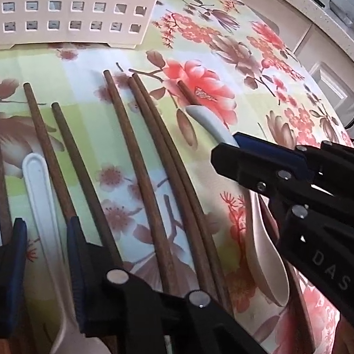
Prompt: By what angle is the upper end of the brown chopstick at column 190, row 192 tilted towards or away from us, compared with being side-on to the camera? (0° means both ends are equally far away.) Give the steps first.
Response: Ends: upper column 134, row 74; lower column 228, row 316
Axis, lower to upper (right, down, forward): (-0.38, -0.88, 0.27)
Result: Away by 15 degrees.

